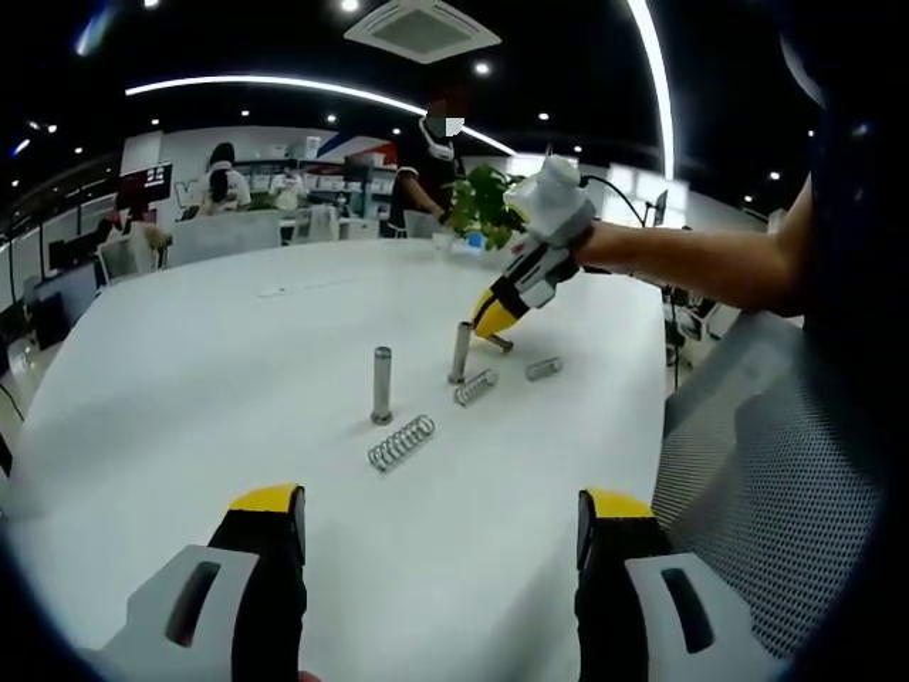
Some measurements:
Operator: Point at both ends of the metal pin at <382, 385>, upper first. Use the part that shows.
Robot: <384, 347> and <380, 424>
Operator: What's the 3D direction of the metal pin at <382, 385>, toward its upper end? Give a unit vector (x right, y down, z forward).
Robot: (0.16, -0.89, -0.43)
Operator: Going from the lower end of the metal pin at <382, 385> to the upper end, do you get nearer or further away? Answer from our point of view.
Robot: nearer
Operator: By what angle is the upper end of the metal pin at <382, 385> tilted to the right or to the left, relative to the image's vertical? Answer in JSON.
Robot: {"direction": "right", "degrees": 2}
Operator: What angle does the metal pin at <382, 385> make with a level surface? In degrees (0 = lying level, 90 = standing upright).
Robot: 88°
